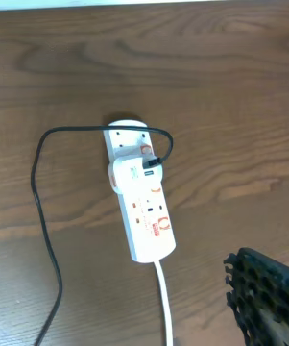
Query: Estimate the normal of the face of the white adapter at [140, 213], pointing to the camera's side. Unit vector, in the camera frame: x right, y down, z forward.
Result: [0.41, -0.14, -0.90]
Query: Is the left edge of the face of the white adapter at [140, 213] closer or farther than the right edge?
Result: closer
